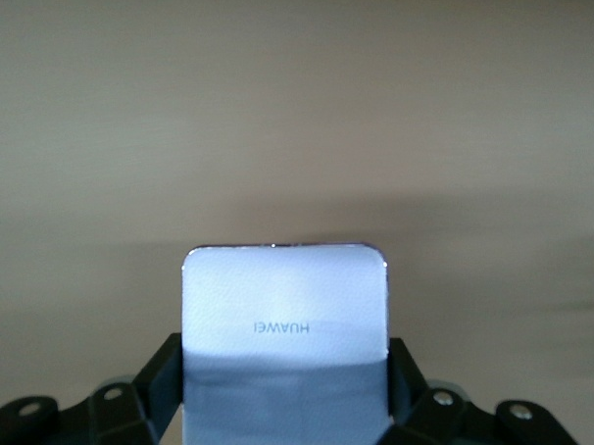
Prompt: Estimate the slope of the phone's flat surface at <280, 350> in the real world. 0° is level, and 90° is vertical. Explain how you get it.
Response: Normal (right, down, forward): x=-0.06, y=-0.03, z=-1.00
Up: x=0.02, y=0.12, z=-0.99
Result: 10 degrees.

